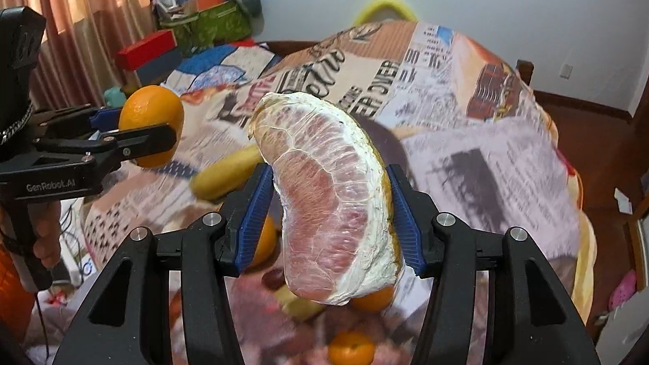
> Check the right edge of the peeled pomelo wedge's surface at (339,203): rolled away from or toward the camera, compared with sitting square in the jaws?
Toward the camera.
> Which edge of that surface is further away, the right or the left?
The left edge.
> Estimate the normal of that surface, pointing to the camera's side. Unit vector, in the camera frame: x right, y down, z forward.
[-0.31, -0.21, -0.93]
